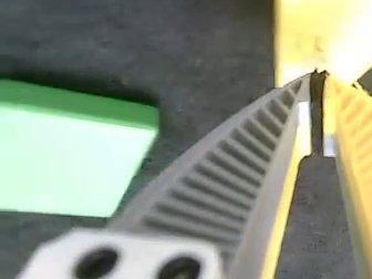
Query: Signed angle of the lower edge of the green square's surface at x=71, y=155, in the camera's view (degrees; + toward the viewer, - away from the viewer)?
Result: -50
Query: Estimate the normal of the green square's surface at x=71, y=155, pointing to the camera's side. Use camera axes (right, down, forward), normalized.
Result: x=0.09, y=0.75, z=-0.65
